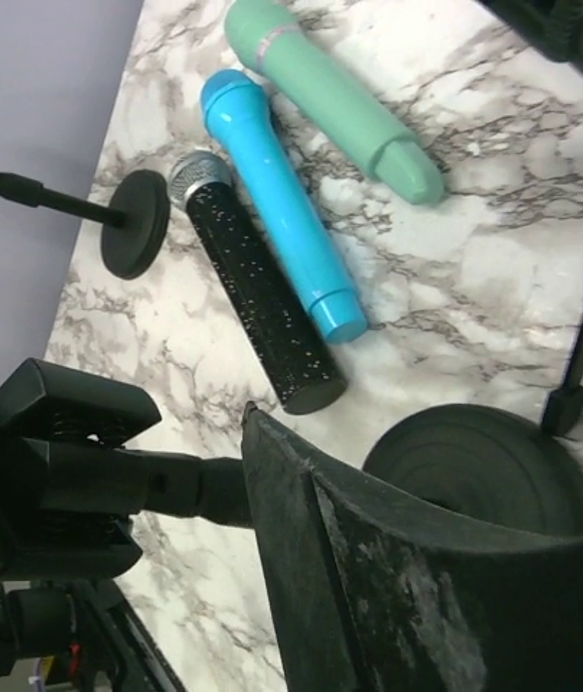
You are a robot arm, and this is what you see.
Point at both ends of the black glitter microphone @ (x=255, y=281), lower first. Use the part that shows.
(x=323, y=407) and (x=186, y=155)
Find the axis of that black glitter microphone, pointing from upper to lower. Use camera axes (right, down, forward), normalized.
(0.41, 0.77, -0.49)
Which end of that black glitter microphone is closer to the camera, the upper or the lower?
Lower
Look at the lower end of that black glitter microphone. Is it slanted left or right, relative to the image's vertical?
Right
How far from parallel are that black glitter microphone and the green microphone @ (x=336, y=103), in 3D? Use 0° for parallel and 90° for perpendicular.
3 deg
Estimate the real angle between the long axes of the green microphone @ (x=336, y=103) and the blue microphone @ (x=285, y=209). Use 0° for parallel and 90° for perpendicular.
9 deg
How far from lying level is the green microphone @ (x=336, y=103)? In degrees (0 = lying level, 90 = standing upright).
4 deg
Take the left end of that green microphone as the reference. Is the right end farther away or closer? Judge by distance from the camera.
Closer
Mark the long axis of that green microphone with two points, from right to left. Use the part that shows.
(x=437, y=200) and (x=232, y=6)
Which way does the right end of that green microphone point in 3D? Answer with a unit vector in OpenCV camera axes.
(0.46, 0.75, -0.48)
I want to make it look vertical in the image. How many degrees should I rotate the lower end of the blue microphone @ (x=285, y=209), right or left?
Turn it left by 26 deg
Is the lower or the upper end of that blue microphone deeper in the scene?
Upper
